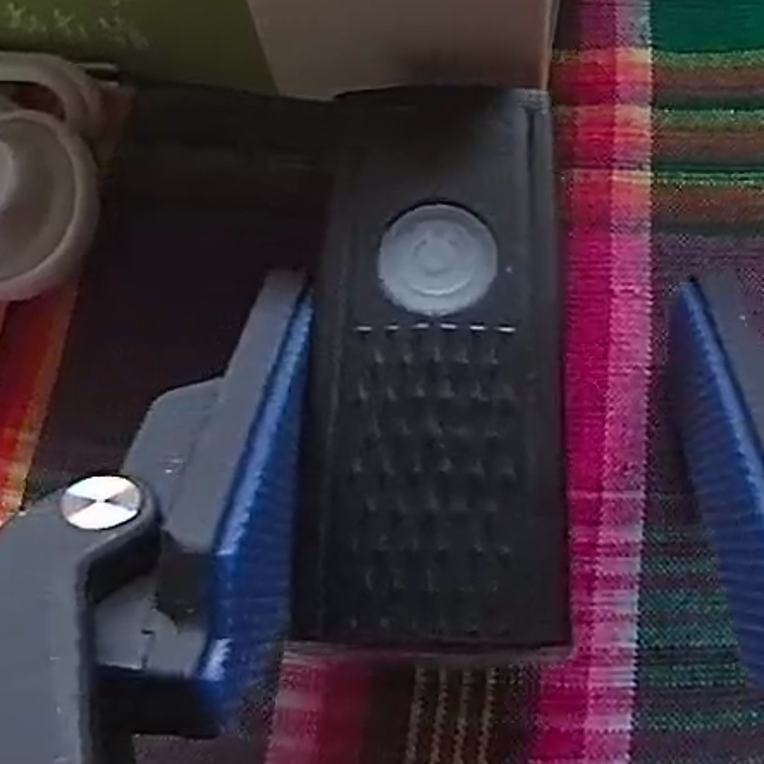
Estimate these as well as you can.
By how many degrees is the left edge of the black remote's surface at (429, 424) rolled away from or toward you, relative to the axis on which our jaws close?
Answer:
2 degrees away.
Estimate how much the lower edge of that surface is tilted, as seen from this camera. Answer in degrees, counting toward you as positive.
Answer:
13
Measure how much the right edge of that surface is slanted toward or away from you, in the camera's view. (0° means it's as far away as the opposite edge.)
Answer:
5 degrees toward.
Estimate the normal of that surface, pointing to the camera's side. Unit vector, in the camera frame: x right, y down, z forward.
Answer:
x=-0.12, y=-0.27, z=-0.96
